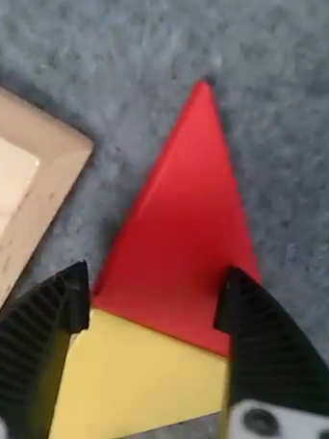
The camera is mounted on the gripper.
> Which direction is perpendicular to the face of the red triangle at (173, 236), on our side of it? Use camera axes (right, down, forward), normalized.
[0.15, 0.42, -0.90]
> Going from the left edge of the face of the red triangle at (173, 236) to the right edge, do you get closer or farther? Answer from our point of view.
Farther.
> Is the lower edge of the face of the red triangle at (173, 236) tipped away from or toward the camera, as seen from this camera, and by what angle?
Away by 27°.
